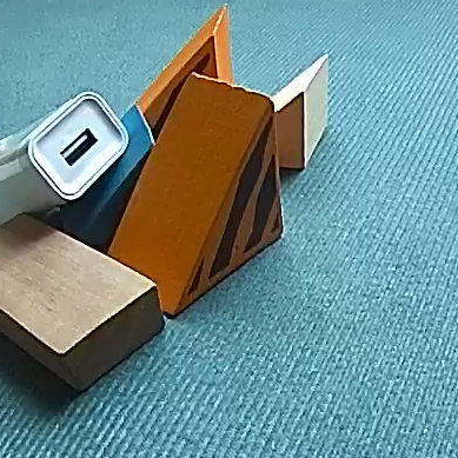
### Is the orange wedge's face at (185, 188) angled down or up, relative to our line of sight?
Up

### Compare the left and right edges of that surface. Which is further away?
Left

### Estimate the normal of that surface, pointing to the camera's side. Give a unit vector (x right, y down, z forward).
[-0.55, -0.24, -0.80]

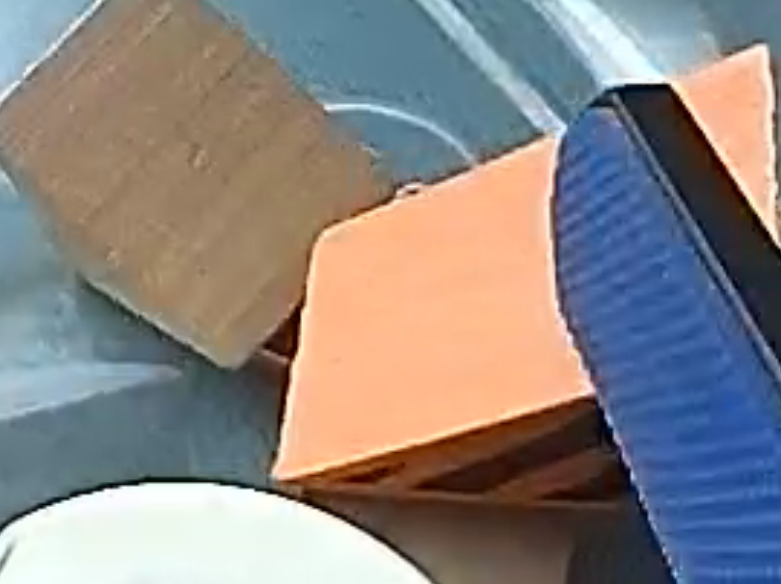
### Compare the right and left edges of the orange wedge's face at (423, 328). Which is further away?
Left

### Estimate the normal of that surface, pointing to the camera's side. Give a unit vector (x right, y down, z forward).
[-0.65, -0.43, -0.62]

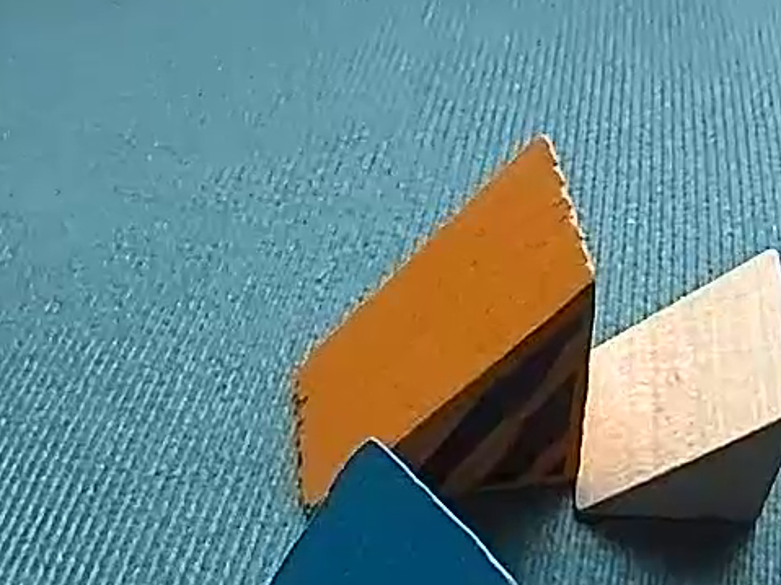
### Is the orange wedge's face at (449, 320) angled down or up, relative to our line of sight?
Up

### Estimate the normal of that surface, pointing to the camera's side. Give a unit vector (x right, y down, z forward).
[-0.78, -0.37, -0.51]

